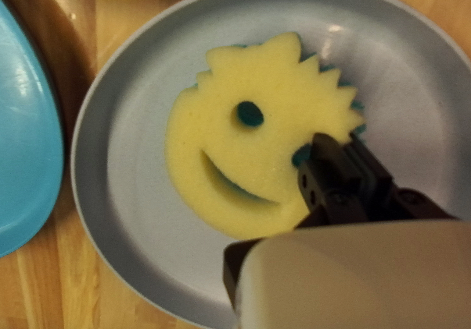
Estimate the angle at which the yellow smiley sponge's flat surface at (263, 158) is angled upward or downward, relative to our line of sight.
16° down
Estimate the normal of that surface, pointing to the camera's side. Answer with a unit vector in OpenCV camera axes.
(-0.14, 0.29, -0.95)
